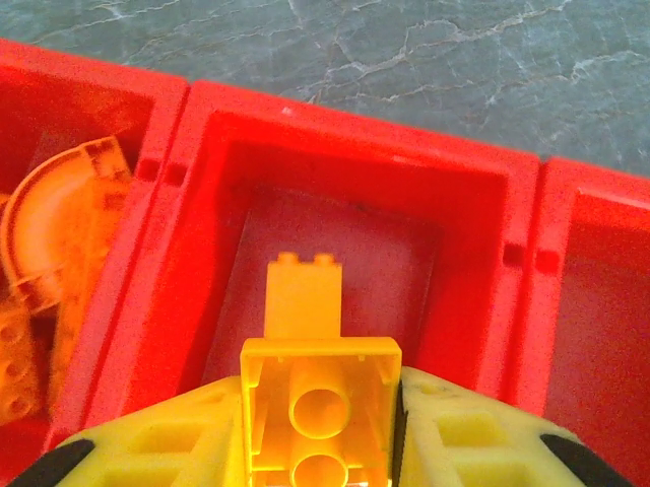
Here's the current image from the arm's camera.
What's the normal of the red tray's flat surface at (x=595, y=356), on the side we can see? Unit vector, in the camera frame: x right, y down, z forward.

x=-0.02, y=-0.14, z=-0.99

